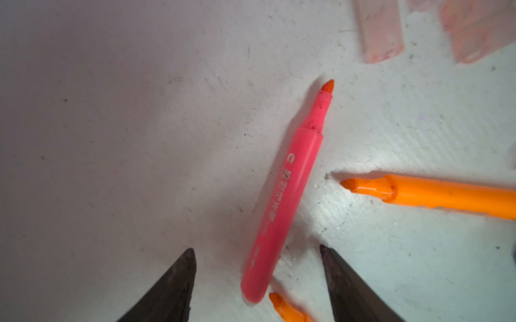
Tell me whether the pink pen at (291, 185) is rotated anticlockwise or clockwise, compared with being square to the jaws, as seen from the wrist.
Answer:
Clockwise.
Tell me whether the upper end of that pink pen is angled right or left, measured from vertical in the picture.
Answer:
Right.
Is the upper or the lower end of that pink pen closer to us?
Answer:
The upper end.
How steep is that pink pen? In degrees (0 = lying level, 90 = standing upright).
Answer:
3 deg.
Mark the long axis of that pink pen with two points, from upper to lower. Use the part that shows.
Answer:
(330, 79) and (248, 300)
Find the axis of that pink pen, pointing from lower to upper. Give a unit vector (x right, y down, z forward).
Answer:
(0.35, -0.93, -0.11)
